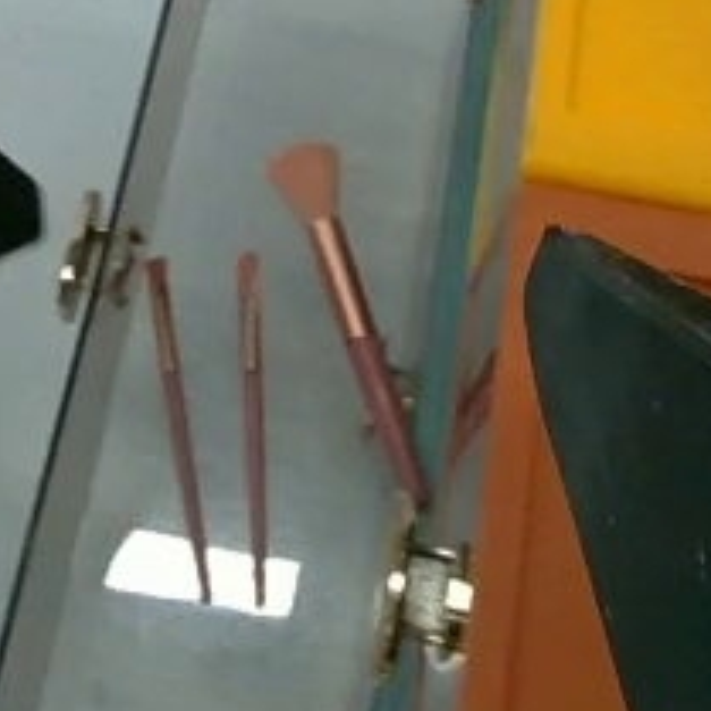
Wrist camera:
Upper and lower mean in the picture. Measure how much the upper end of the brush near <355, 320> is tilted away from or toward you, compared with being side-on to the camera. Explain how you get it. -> Ends: upper <296, 144>; lower <417, 505>
Axis, lower to upper (right, down, forward): x=-0.30, y=-0.95, z=0.11
Result: 8 degrees away.
